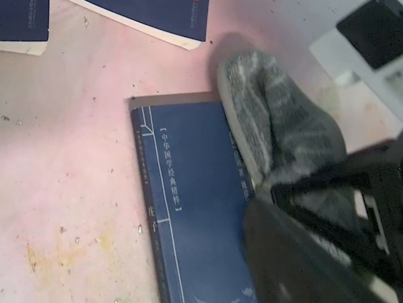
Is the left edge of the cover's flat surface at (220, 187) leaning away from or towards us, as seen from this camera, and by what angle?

39 deg towards us

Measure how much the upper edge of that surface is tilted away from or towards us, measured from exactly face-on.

0 deg

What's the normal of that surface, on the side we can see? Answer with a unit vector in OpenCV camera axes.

x=0.60, y=-0.07, z=-0.80

